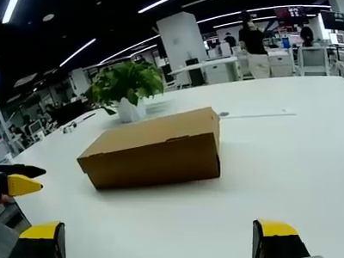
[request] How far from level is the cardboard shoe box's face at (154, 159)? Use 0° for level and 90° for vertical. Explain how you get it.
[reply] Normal (right, down, forward): (-0.16, 0.43, -0.89)
Up: (-0.28, -0.90, -0.35)
Result: 88 deg
